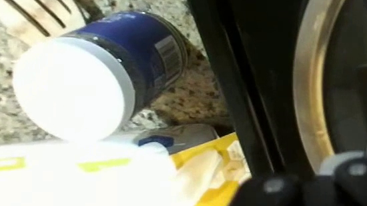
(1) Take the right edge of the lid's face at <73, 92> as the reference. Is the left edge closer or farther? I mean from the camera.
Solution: farther
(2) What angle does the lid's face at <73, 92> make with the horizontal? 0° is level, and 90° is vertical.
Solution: 3°
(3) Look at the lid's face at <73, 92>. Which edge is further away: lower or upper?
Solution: the lower edge
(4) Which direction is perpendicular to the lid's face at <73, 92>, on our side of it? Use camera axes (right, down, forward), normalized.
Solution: (-0.43, 0.36, -0.83)
